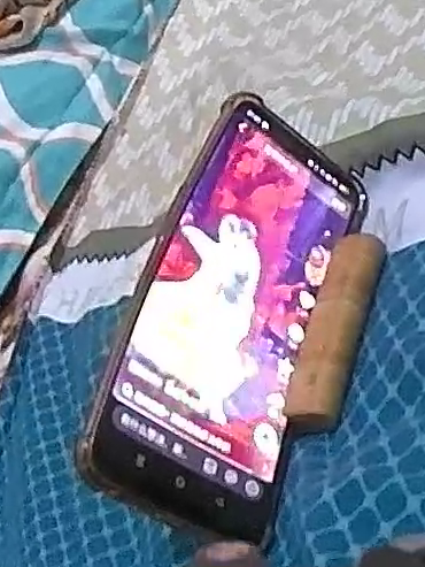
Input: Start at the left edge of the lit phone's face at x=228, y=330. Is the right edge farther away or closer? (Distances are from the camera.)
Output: farther away
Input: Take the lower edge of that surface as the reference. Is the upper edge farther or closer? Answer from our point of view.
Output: farther
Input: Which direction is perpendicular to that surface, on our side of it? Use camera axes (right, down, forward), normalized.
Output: [0.41, -0.30, -0.86]
